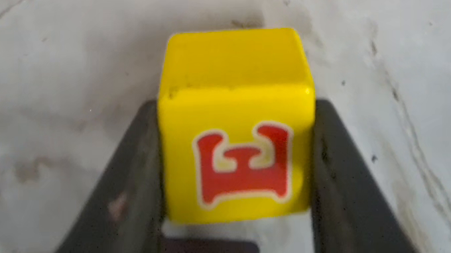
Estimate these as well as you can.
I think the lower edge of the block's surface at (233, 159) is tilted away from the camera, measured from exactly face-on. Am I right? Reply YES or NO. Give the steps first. Normal (right, down, forward): (0.03, 0.62, -0.79)
Result: YES
